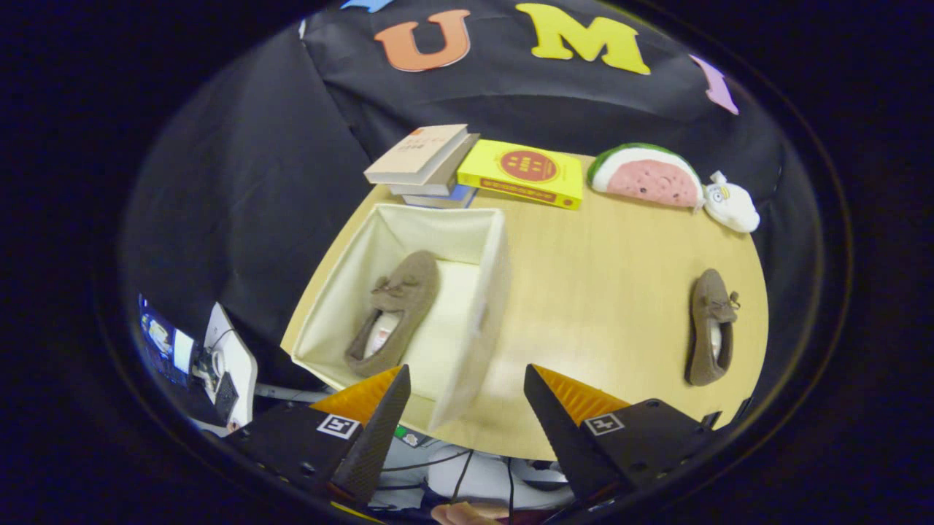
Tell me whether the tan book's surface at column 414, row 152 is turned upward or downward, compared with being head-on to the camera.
upward
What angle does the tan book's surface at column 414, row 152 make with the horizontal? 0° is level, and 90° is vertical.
1°
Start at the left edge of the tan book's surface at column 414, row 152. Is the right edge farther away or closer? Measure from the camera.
closer
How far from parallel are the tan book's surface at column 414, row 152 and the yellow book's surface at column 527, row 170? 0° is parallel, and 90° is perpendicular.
10°
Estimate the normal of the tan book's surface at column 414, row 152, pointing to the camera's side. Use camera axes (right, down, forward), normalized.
(-0.19, -0.52, -0.83)
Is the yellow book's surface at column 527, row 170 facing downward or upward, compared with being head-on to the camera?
upward
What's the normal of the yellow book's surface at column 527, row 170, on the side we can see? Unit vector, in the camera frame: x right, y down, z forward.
(-0.05, -0.44, -0.90)
